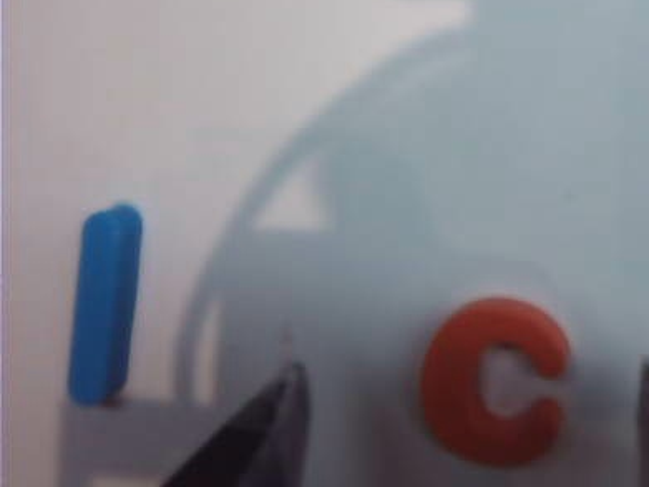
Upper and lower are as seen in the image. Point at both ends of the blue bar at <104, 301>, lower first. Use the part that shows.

<94, 404> and <115, 205>

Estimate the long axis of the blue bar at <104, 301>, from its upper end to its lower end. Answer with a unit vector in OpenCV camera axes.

[-0.06, 0.99, 0.13]

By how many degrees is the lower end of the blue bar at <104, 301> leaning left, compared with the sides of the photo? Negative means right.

6

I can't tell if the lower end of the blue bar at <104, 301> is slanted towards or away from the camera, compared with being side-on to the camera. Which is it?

Away from the camera.

